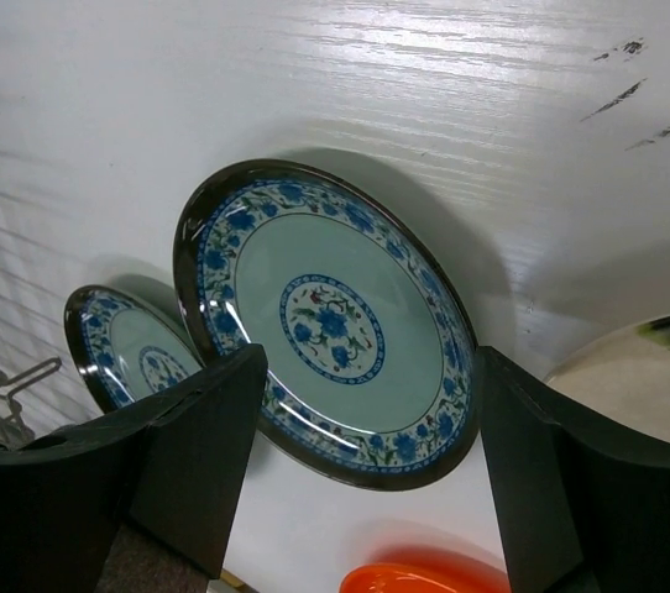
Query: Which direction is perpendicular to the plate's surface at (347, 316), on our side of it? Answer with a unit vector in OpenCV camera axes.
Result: (-0.58, 0.44, -0.68)
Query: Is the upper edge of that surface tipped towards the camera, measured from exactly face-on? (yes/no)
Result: Yes.
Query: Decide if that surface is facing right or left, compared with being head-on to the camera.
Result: Left.
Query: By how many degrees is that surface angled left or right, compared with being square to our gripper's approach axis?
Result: Left by 31°.
